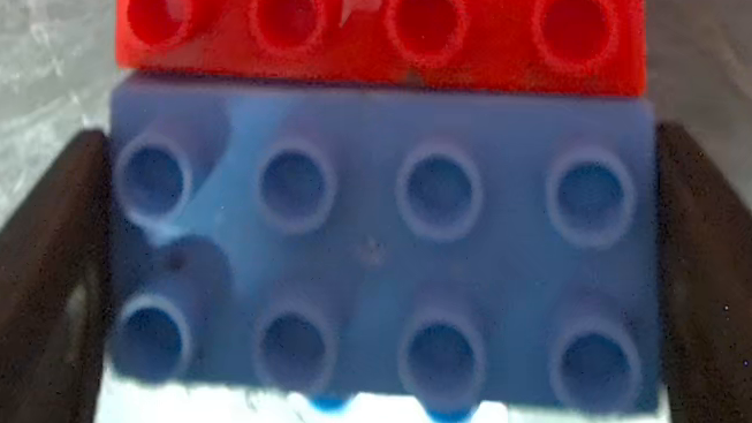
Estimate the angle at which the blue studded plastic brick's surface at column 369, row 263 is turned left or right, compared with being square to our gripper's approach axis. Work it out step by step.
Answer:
Normal (right, down, forward): [-0.12, 0.41, -0.90]
Fingers: [0.01, -0.83, 0.56]
Result: left by 7°
